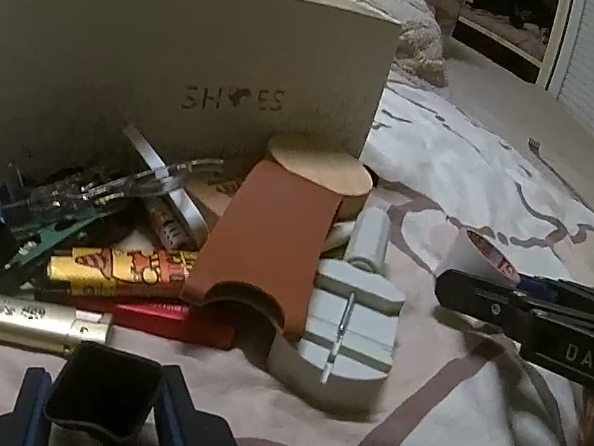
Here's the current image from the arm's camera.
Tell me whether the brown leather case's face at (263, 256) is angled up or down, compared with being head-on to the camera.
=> Up.
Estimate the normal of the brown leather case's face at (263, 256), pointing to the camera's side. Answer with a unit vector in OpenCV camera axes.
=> [0.32, -0.76, -0.56]
